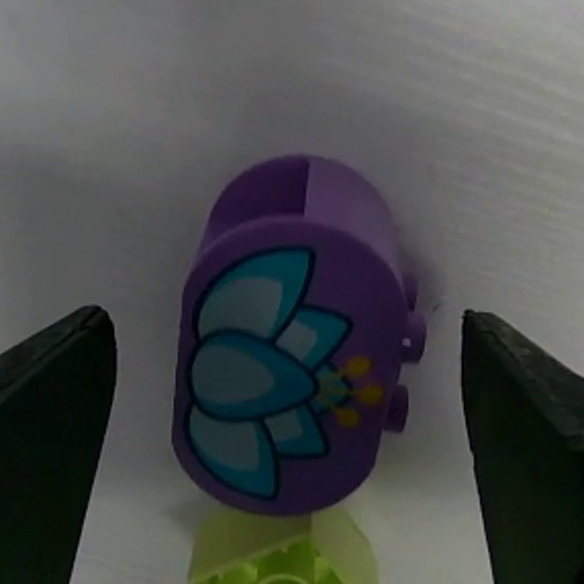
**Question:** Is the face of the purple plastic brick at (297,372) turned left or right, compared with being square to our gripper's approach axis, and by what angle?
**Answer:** 2 degrees left.

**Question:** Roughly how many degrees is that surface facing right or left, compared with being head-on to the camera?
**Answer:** 4 degrees left.

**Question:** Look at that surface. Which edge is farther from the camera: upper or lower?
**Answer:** Lower.

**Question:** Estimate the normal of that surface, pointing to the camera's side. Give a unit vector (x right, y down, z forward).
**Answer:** [-0.06, 0.47, -0.88]

